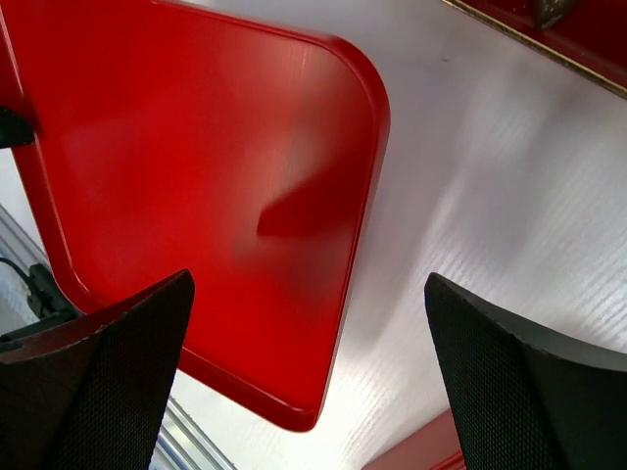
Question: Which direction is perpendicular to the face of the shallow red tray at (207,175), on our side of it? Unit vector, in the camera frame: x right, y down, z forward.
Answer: x=-0.44, y=0.42, z=-0.80

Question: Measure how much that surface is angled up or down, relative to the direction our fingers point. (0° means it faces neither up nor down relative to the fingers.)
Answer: Up by 23 degrees.

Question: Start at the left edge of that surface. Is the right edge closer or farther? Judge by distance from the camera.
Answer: Closer.

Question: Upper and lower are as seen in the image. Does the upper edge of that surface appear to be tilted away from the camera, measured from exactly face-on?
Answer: Nope.

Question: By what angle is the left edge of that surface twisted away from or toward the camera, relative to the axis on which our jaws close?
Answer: Away from the camera by 26 degrees.

